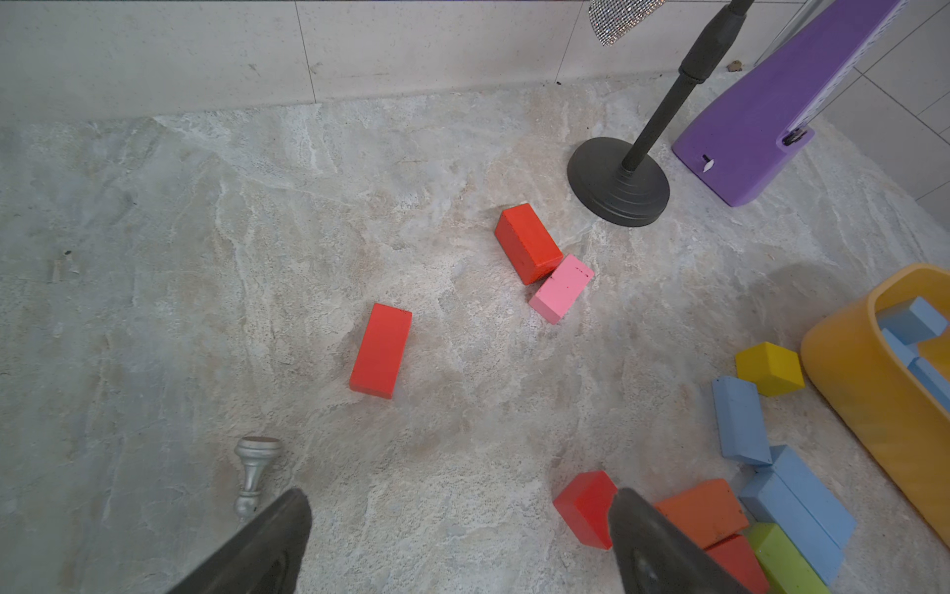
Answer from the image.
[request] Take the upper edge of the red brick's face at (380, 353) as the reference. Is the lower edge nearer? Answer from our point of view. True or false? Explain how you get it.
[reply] Normal (right, down, forward): [0.20, -0.47, -0.86]
Result: True
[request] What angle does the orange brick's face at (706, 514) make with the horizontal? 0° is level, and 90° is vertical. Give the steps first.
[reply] Normal (right, down, forward): [0.18, -0.48, -0.86]
Up: [0.19, -0.48, -0.86]
Result: 1°
